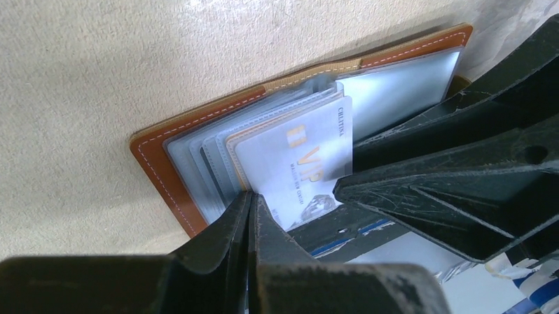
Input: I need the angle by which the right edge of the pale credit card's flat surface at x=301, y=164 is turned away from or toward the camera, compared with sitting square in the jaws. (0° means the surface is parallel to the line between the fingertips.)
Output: 22 degrees away from the camera.
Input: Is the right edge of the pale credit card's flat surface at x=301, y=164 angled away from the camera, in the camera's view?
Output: Yep.
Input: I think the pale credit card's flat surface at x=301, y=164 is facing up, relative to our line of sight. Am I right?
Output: Nope.
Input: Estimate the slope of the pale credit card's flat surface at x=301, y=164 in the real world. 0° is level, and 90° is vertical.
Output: 3 degrees.
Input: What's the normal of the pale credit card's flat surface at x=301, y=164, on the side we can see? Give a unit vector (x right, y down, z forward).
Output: [0.40, 0.64, -0.66]
